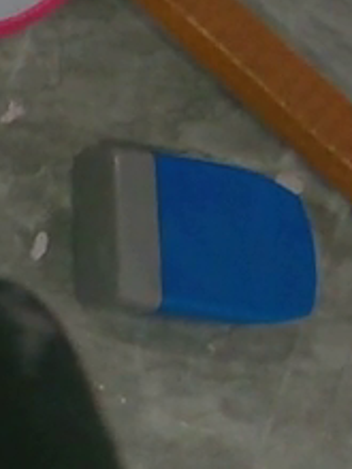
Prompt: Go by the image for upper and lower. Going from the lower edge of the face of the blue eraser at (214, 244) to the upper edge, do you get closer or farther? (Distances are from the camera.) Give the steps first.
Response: Normal (right, down, forward): x=0.60, y=-0.12, z=-0.79
Result: Farther.

